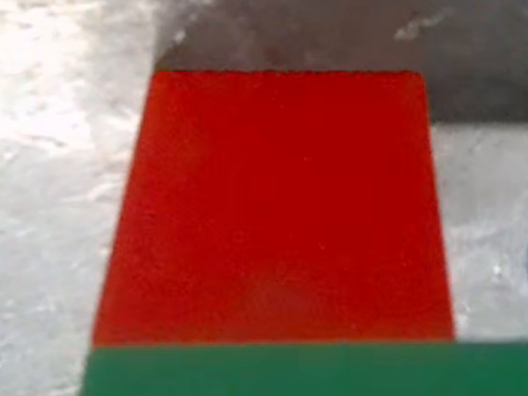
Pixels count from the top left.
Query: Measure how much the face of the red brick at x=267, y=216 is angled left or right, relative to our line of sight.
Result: 2° left
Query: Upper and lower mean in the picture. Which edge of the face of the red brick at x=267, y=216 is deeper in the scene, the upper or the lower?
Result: upper
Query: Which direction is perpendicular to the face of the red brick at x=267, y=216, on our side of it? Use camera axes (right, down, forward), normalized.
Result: (-0.03, -0.73, -0.69)
